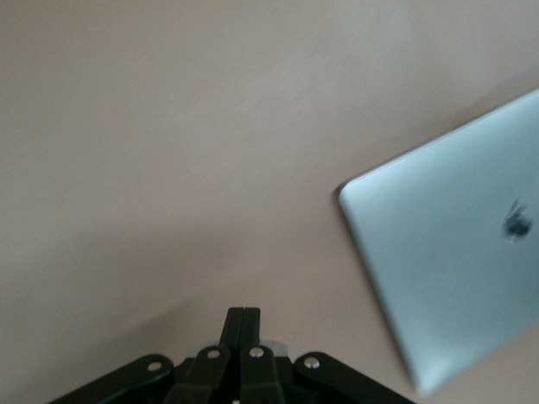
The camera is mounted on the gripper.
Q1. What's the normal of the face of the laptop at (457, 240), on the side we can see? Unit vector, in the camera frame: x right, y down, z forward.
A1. x=0.24, y=0.05, z=-0.97

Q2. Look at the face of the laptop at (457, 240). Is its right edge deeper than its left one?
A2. Yes.

